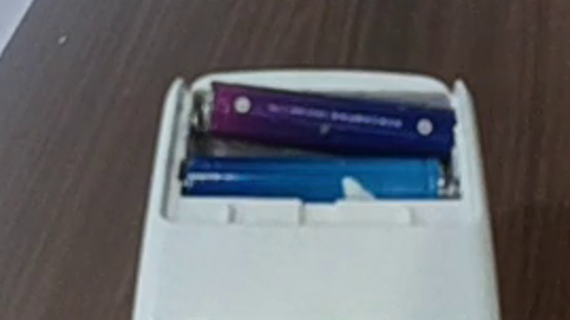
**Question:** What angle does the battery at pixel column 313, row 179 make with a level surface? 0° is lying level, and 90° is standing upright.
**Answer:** 41 degrees.

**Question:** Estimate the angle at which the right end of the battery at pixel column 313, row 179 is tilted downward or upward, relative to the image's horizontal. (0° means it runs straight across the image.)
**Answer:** Downward by 1 degree.

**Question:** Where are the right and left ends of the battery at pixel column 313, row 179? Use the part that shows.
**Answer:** column 443, row 180 and column 183, row 176

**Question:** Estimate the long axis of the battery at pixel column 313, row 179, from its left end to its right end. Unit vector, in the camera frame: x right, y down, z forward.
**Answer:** [1.00, 0.02, -0.02]

